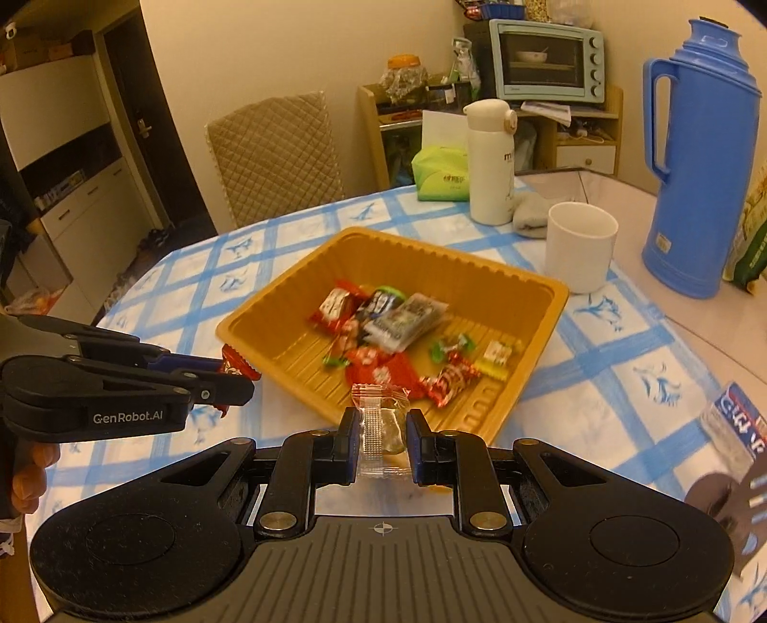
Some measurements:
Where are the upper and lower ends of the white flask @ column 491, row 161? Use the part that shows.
column 489, row 99 and column 489, row 225
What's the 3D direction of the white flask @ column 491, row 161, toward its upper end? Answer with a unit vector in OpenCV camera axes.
(-0.13, -0.74, -0.66)
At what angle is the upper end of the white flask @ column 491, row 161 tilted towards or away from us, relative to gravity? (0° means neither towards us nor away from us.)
0 deg
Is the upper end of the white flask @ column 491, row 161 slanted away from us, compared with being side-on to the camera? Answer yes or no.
no
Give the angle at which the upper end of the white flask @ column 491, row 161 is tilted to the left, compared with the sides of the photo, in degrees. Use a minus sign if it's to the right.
0
